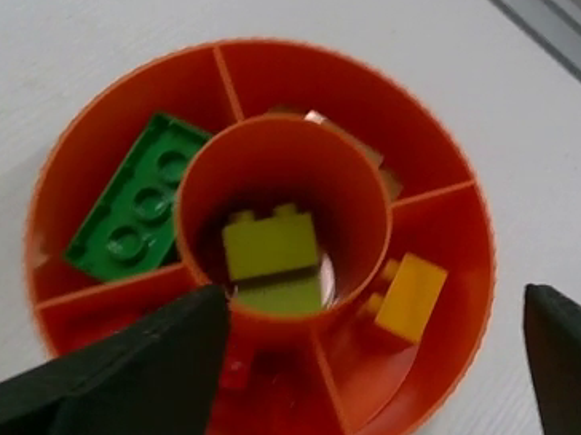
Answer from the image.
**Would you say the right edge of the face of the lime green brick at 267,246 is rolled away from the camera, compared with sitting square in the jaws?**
Yes.

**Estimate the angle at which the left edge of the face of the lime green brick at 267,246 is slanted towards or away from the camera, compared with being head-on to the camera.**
6° towards.

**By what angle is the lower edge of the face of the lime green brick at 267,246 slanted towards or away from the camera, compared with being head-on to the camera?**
5° towards.

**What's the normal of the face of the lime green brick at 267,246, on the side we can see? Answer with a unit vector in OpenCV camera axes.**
(0.14, -0.13, -0.98)

